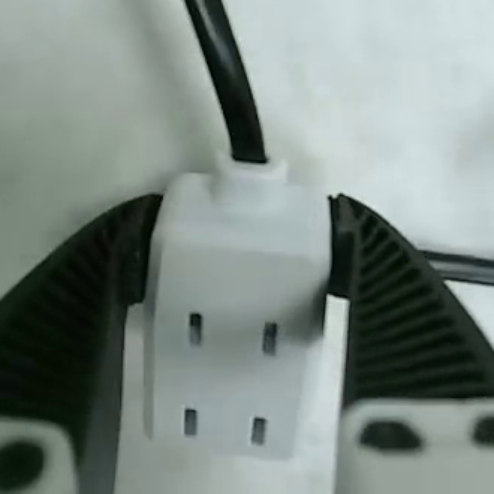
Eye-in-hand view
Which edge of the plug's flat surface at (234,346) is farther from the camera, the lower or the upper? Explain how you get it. Normal (right, down, forward): [-0.10, 0.55, -0.83]
Result: The lower edge
